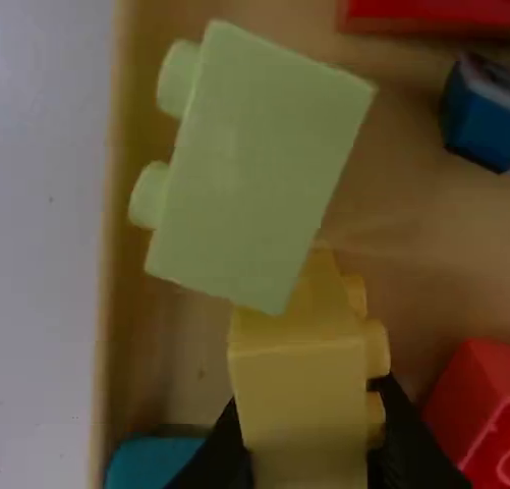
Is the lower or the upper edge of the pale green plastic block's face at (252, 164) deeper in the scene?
lower
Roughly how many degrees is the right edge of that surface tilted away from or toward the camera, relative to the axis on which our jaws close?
0 deg
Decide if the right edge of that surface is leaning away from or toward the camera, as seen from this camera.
toward
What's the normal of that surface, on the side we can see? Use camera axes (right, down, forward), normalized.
(-0.13, 0.36, -0.92)
